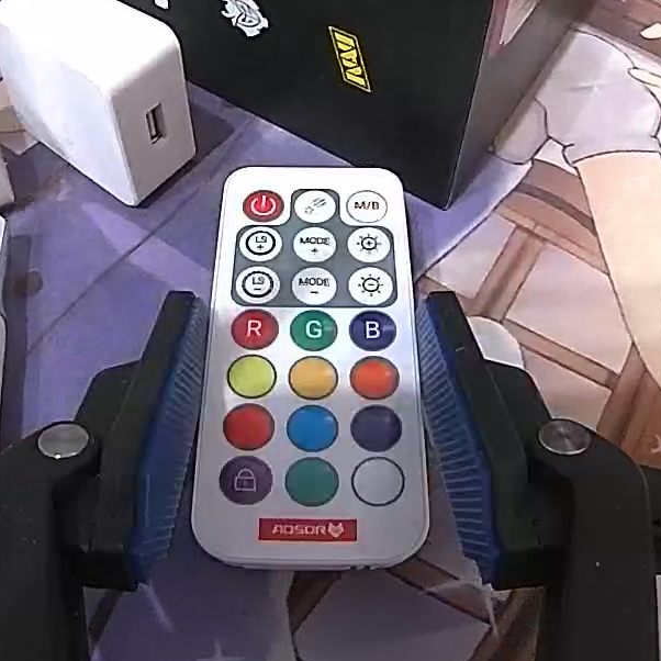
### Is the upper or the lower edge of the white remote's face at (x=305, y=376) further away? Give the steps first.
Normal (right, down, forward): (0.00, -0.45, -0.90)
Result: Upper.

